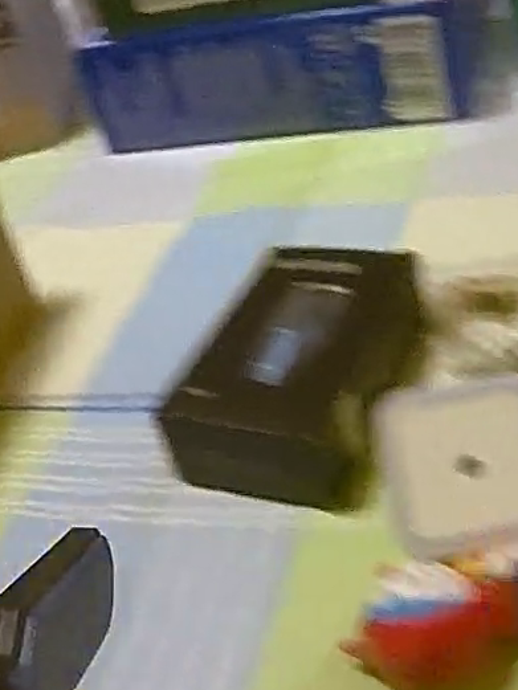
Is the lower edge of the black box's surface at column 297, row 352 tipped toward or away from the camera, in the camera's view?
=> Toward.
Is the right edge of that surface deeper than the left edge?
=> No.
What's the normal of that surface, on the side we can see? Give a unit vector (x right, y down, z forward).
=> [-0.25, -0.75, -0.61]
